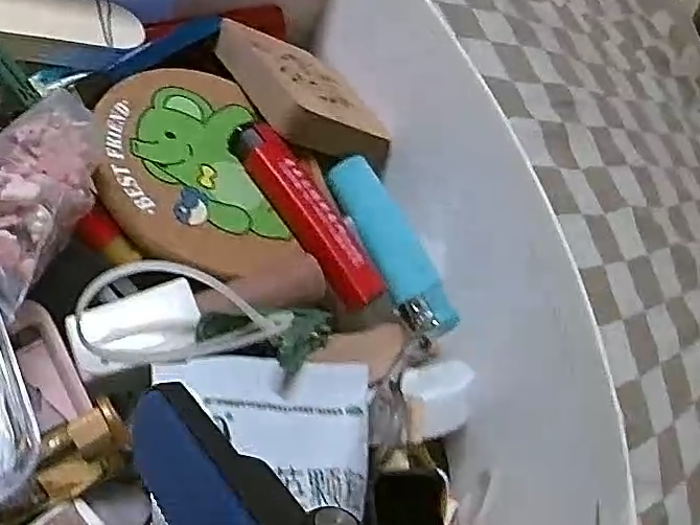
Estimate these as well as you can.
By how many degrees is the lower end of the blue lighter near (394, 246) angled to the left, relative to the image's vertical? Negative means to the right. -30
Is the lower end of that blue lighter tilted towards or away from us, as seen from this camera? Towards us.
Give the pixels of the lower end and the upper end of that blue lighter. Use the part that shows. (442, 336) and (340, 160)
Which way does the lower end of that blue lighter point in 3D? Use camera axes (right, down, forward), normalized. [0.45, 0.74, -0.50]
